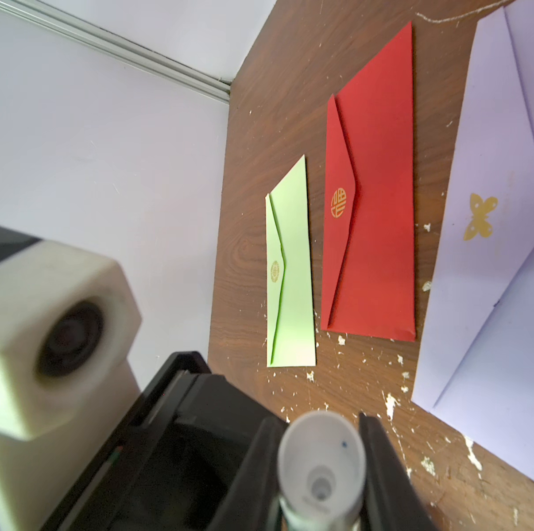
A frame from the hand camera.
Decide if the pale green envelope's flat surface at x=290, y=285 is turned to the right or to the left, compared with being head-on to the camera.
Left.
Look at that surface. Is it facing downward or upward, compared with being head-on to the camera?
Up.
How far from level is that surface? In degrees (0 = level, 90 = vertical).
1 deg.
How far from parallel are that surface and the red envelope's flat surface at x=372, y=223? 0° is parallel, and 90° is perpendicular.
0 deg.
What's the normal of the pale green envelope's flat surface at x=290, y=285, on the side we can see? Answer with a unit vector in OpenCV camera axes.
[-0.91, -0.13, -0.40]
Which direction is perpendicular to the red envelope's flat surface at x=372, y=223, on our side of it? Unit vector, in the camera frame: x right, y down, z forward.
[-0.90, -0.13, -0.41]
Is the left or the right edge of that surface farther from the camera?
Left.
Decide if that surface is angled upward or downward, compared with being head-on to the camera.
Up.
